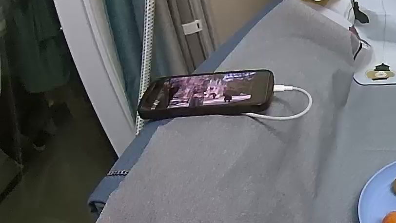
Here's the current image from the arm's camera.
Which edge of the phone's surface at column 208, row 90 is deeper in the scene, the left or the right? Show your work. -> Normal (right, down, forward): [-0.21, -0.80, -0.56]
Result: Left.
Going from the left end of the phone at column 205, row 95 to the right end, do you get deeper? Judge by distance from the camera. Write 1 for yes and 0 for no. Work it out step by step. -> Ends: right column 274, row 89; left column 136, row 102
Axis, left to right (right, down, forward): [0.96, -0.07, -0.26]
Result: 0
